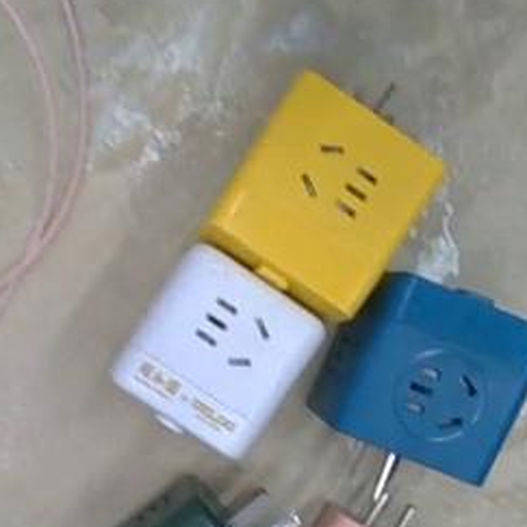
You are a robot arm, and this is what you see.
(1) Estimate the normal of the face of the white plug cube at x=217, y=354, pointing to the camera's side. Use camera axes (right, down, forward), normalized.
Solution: x=0.16, y=-0.10, z=-0.98
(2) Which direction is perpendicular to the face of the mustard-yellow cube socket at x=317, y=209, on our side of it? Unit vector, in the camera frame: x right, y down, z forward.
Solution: x=0.18, y=-0.13, z=-0.98
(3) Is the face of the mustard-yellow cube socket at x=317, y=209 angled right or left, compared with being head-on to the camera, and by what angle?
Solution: Right by 13 deg.
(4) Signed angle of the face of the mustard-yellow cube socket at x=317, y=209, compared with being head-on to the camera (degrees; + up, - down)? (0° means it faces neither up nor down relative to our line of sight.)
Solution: 10
